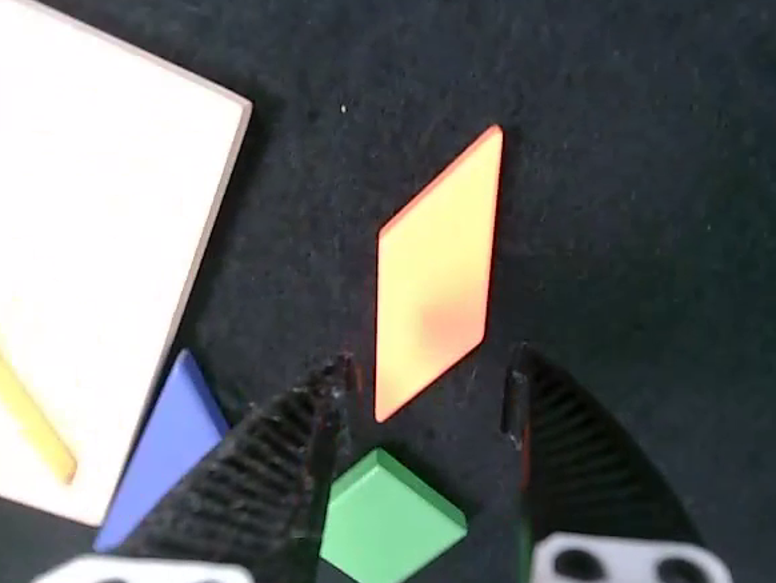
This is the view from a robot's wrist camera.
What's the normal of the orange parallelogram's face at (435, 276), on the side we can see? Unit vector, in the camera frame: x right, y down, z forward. (-0.04, 0.38, -0.92)
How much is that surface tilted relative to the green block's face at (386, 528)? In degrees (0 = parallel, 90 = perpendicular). 2°
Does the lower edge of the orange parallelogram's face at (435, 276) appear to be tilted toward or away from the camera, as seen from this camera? Away
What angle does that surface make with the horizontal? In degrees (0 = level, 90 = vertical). 2°
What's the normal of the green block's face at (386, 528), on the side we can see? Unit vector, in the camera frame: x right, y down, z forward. (-0.01, 0.40, -0.92)
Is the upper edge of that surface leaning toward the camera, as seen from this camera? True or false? True
